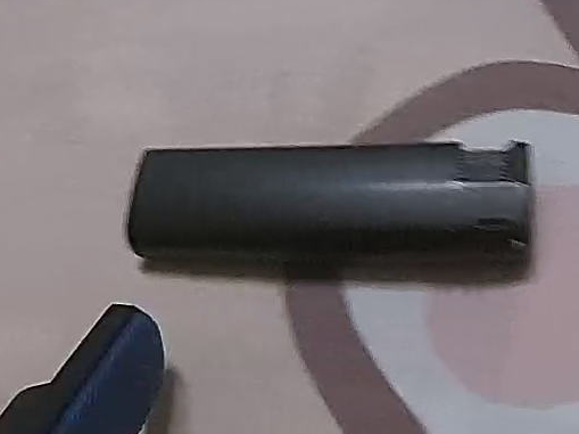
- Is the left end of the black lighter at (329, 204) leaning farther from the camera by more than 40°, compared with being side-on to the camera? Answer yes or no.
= No.
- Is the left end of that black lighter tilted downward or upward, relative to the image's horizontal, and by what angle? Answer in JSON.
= {"direction": "down", "degrees": 1}
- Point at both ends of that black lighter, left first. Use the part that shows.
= (127, 204) and (532, 199)
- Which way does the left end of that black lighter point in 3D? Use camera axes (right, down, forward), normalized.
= x=-0.96, y=0.01, z=0.30
